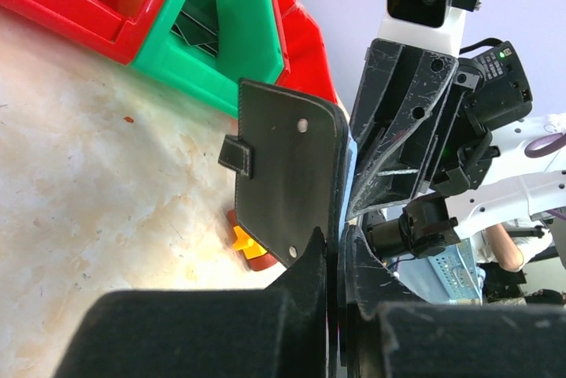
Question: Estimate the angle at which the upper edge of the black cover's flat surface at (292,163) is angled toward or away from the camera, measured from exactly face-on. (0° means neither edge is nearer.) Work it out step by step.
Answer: Normal (right, down, forward): [-0.86, 0.12, -0.50]
Result: toward the camera by 8°

